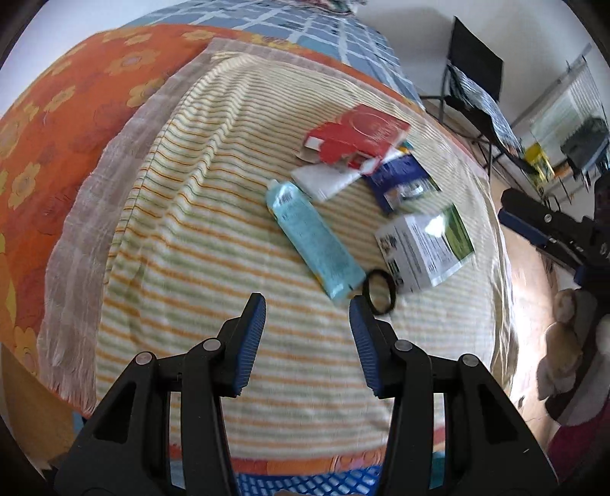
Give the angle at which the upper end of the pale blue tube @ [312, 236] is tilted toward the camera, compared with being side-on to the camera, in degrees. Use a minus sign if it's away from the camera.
1
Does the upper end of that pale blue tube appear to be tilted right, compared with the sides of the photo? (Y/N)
N
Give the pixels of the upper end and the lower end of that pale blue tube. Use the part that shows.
[272, 180] and [352, 292]
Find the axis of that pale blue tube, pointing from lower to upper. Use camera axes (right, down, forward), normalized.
(-0.58, -0.81, -0.04)
